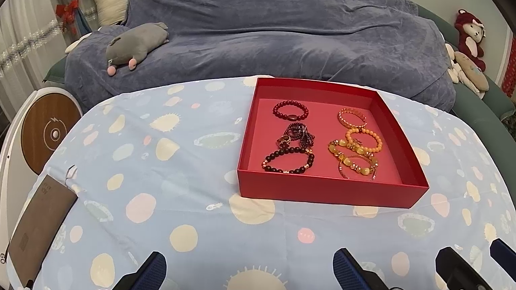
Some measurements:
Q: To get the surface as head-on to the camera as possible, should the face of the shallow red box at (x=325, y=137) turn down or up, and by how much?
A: Turn it 51° down.
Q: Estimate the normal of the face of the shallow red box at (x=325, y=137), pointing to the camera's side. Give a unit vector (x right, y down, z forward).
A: (-0.03, -0.74, -0.67)
